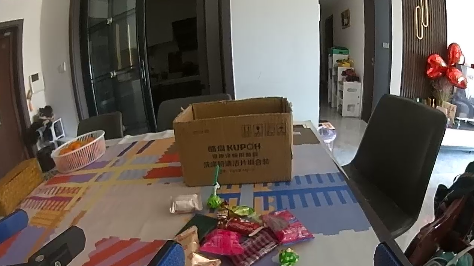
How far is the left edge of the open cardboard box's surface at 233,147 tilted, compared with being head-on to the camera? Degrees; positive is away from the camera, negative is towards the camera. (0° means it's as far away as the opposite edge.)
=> 7
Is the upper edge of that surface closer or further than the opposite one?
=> Closer.
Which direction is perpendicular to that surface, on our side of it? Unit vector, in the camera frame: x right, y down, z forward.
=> x=-0.10, y=0.37, z=-0.92
